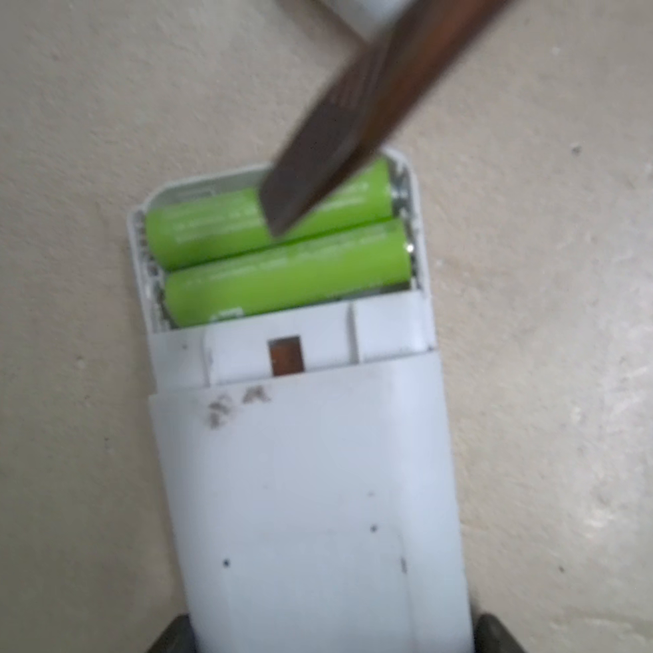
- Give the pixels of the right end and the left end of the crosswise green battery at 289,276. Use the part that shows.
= 408,245 and 166,308
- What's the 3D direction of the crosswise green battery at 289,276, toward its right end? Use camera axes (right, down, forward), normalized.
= [0.97, -0.22, -0.12]
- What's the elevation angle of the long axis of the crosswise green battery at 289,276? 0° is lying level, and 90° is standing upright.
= 0°
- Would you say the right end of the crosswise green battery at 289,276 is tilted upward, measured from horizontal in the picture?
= Yes
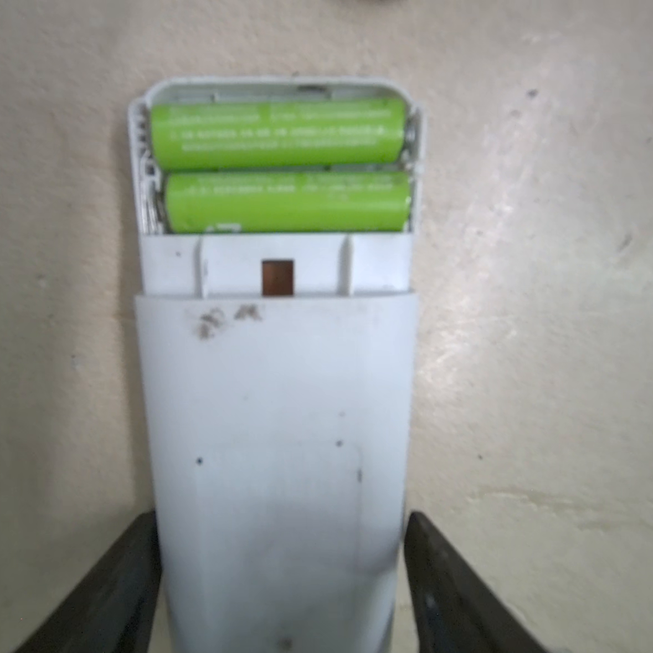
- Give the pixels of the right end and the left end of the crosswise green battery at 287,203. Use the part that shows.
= 410,204 and 164,201
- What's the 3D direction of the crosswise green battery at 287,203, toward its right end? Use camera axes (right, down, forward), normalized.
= [0.99, 0.01, 0.12]
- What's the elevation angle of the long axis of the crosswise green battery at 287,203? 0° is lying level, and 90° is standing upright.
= 1°
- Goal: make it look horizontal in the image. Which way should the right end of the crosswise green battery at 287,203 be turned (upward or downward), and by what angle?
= Turn it 1° up
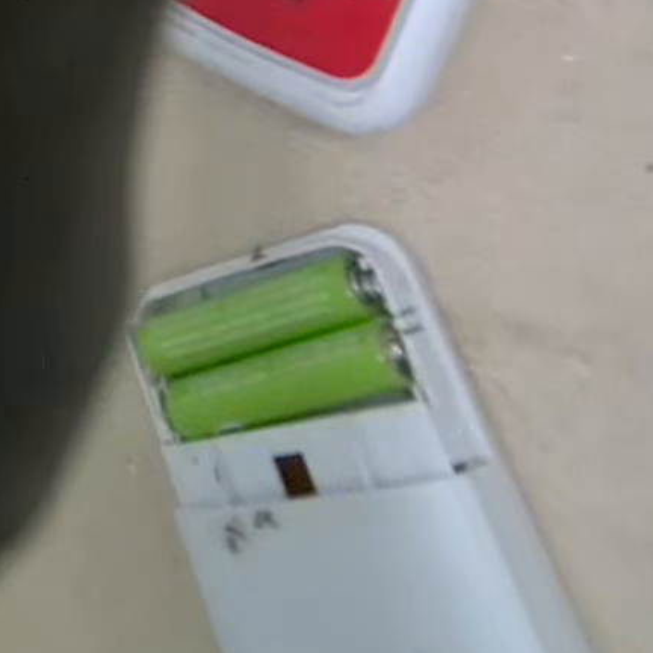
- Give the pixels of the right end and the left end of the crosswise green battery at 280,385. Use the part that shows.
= 404,356 and 165,413
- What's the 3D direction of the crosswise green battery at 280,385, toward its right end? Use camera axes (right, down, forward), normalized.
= [0.80, -0.28, -0.53]
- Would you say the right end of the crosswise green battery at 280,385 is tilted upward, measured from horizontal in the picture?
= Yes
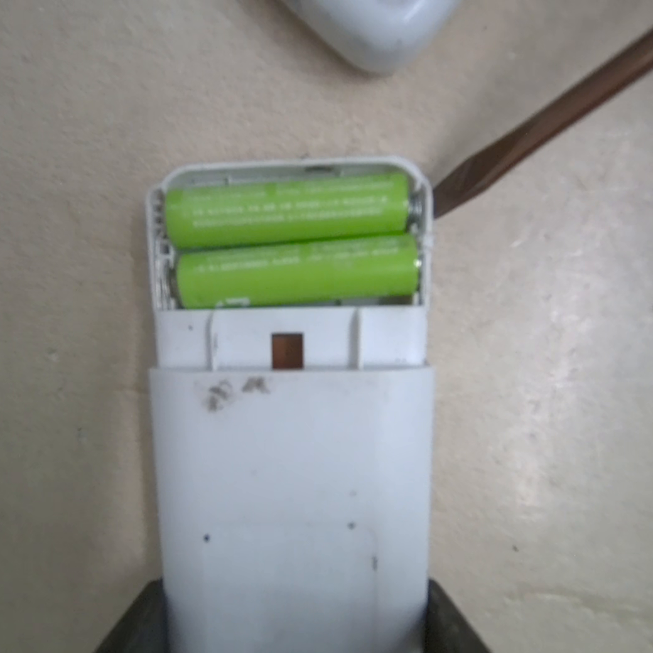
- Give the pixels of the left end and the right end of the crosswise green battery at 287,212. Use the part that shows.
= 165,224 and 410,200
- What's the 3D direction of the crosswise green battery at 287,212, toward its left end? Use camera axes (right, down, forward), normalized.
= [-1.00, 0.07, 0.00]
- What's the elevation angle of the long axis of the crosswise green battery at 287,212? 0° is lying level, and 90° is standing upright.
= 1°
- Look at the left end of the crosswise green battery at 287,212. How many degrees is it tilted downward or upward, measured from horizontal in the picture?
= 5° down
